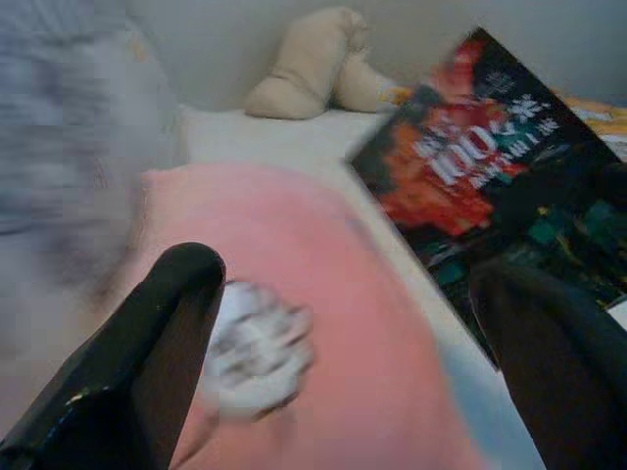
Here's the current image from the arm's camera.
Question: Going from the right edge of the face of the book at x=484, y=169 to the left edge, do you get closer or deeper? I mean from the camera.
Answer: Deeper.

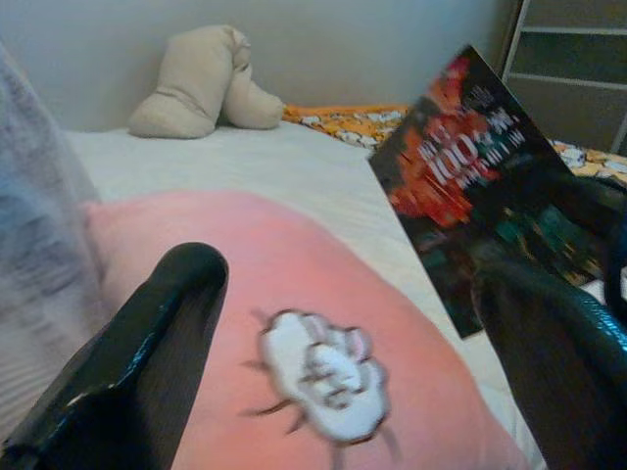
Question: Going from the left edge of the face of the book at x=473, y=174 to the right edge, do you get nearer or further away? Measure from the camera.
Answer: Nearer.

